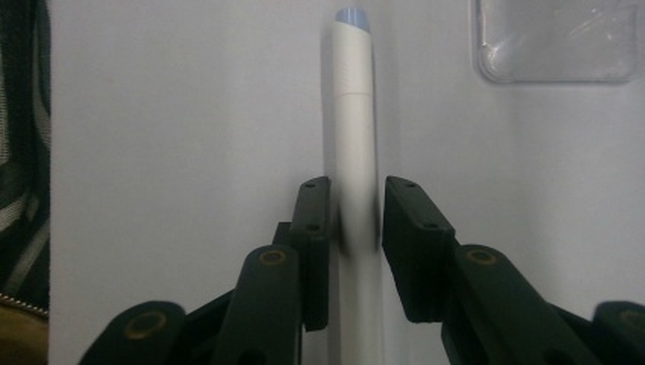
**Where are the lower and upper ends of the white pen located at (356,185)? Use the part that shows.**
(360,364) and (351,7)

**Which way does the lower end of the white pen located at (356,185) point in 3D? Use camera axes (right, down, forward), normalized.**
(0.03, 1.00, 0.01)

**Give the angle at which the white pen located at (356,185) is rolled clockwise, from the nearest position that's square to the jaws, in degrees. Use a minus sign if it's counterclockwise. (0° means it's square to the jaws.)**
-2

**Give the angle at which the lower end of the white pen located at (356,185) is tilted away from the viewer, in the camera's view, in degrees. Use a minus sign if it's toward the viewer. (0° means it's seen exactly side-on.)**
2

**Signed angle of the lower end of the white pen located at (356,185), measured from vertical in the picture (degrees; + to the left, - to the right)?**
-1

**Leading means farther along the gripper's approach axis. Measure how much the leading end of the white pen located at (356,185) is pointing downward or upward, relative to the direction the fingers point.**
up by 73 degrees

